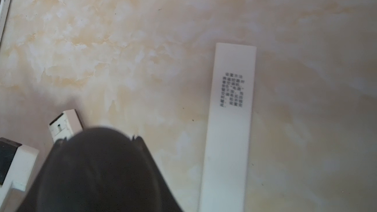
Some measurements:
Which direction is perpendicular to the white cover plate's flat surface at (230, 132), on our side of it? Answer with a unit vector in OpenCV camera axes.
x=-0.09, y=0.05, z=-0.99

